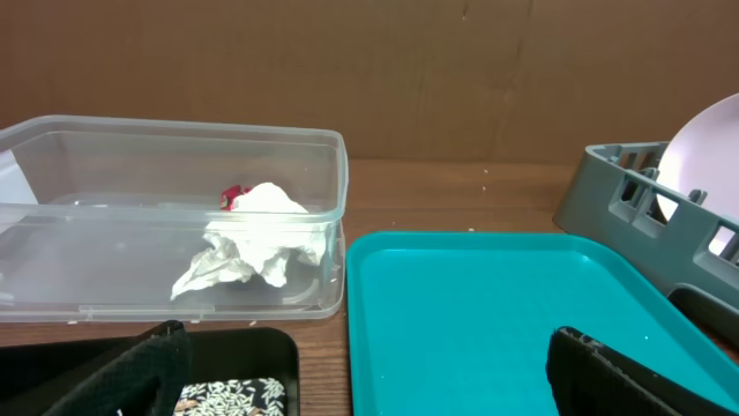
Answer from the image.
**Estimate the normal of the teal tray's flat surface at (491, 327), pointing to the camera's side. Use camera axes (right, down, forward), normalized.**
(0.09, -0.86, -0.51)

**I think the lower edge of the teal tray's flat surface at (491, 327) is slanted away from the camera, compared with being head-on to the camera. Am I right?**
Nope.

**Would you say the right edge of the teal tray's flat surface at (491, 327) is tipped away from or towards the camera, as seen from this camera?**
Away from the camera.

